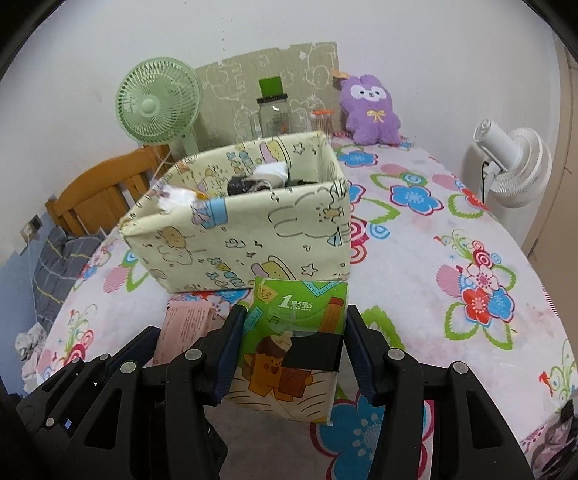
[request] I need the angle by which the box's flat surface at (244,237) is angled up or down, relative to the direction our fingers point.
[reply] 29° down
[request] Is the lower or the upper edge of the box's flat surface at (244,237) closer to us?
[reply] upper
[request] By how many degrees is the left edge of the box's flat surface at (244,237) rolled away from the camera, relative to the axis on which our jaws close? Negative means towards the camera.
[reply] -1
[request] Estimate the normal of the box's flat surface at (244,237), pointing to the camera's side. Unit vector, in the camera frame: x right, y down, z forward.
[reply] (0.00, 0.65, -0.76)
